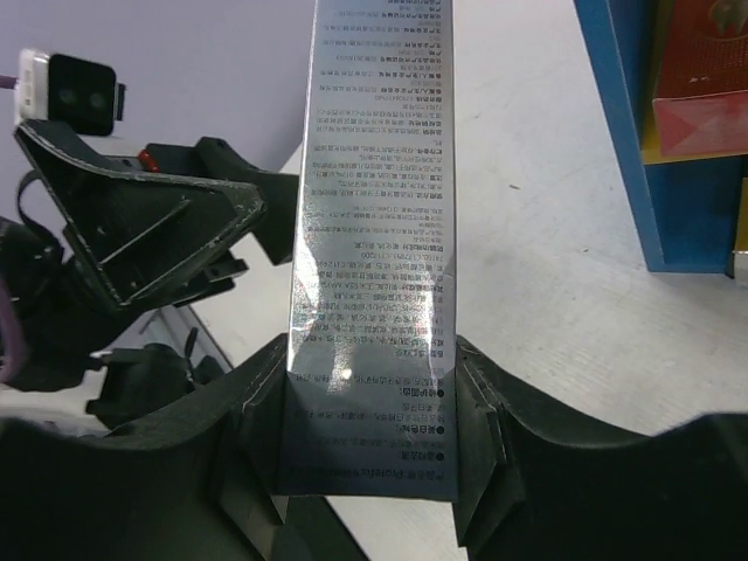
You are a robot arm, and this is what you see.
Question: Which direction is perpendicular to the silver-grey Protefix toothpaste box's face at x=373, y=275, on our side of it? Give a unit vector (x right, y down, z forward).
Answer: x=0.01, y=-0.26, z=-0.97

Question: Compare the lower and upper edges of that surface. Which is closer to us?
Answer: lower

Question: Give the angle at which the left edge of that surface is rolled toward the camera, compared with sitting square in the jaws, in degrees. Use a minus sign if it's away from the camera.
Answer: 0

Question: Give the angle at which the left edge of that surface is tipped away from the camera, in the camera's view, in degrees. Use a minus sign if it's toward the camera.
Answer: 0

